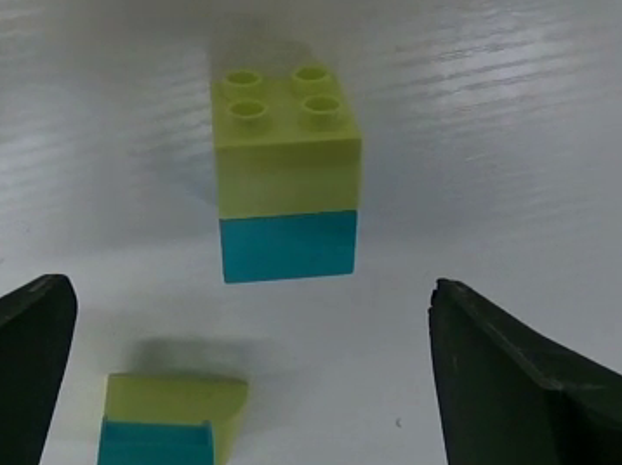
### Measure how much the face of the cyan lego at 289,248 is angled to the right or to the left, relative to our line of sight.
10° to the right

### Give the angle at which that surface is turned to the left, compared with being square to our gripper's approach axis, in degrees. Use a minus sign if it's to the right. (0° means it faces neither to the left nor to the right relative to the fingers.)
-7

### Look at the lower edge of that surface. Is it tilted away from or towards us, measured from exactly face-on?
away from us

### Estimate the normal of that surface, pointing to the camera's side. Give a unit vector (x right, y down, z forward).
[0.16, 0.58, -0.80]

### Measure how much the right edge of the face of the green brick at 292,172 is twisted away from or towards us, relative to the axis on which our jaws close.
5° away from us

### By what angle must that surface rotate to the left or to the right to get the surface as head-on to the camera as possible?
turn it 7° to the left

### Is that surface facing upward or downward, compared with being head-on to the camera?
downward

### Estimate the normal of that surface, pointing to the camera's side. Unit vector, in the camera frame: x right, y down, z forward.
[0.13, 0.59, -0.80]

